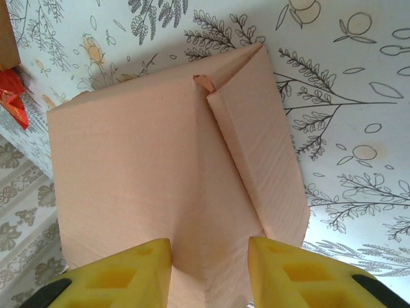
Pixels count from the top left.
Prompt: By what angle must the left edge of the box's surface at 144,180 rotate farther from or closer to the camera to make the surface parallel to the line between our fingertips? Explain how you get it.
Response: Normal (right, down, forward): (-0.66, 0.14, -0.73)
Line between the fingertips: (1.00, -0.02, -0.01)
Result: turn it 41° closer to the camera

